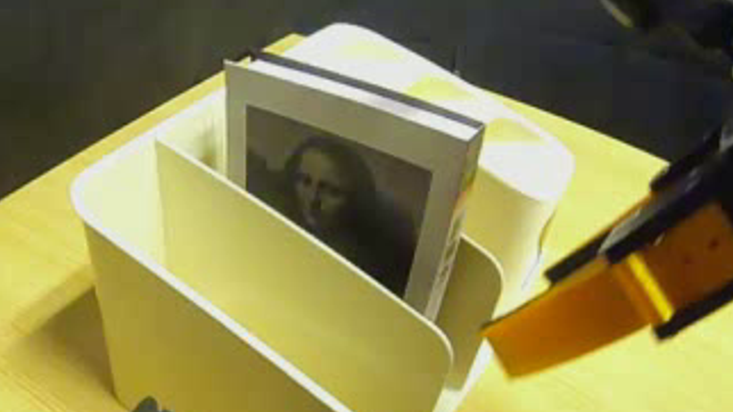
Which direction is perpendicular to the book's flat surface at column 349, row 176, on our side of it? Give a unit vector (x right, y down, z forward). (-0.52, 0.37, -0.77)
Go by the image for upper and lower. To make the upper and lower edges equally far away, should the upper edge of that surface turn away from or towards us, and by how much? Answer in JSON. {"turn": "away", "degrees": 24}
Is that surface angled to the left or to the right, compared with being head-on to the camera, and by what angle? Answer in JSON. {"direction": "left", "degrees": 35}
